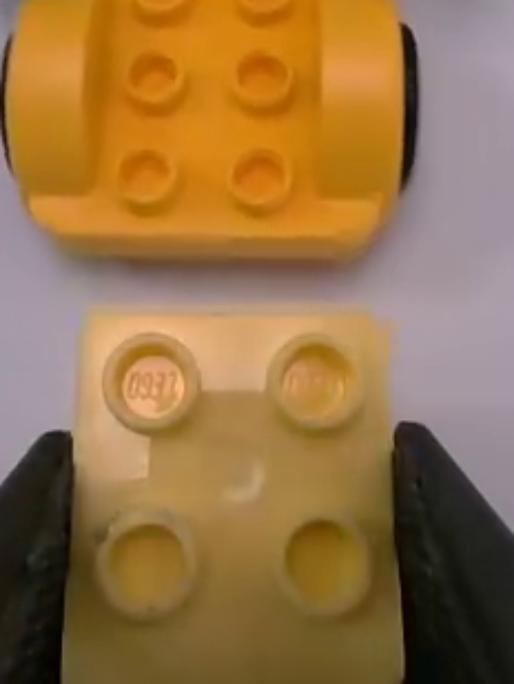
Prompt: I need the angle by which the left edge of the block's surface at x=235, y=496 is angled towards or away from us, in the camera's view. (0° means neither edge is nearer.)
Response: towards by 1°

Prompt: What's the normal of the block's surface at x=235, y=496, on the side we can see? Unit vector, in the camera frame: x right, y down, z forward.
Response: x=0.04, y=-0.15, z=-0.99

